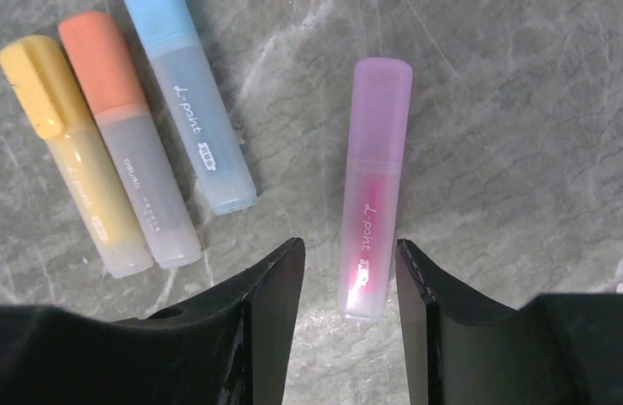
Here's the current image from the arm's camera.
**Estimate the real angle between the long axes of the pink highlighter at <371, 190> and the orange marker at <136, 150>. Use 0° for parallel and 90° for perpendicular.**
20°

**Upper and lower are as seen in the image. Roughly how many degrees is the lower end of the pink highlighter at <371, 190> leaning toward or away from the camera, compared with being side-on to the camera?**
Away by 14°

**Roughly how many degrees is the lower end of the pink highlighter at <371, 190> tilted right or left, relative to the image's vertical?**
Left by 5°

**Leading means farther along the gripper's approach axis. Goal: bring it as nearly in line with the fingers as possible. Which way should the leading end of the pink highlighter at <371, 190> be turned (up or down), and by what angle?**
Turn it down by 54°

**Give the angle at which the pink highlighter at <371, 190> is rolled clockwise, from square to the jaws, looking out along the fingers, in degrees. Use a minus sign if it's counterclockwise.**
5

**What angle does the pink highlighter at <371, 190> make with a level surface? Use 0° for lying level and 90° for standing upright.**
1°

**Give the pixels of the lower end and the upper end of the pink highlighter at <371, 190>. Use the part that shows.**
<360, 320> and <382, 57>

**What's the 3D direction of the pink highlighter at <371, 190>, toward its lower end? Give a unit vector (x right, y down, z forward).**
(-0.04, 0.97, 0.25)

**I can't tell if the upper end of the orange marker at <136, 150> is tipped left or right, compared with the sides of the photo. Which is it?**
Left

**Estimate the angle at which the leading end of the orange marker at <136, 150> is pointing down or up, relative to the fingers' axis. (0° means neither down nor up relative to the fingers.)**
Up by 53°

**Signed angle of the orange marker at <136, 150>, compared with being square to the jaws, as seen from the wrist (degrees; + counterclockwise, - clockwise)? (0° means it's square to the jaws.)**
19

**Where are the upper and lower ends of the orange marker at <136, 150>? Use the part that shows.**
<80, 12> and <183, 265>

